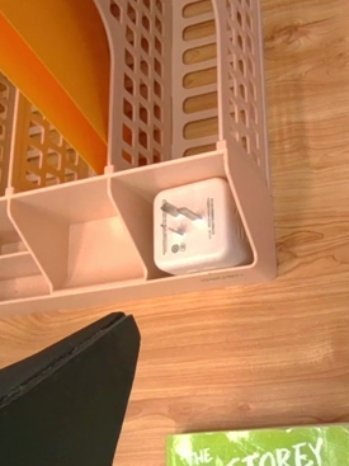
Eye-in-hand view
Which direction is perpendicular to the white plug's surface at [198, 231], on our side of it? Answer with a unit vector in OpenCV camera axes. x=-0.51, y=-0.24, z=-0.83
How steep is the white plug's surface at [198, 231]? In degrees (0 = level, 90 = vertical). 3°
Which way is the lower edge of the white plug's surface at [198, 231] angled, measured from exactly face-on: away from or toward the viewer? Toward
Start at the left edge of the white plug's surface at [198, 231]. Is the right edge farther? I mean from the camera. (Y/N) N
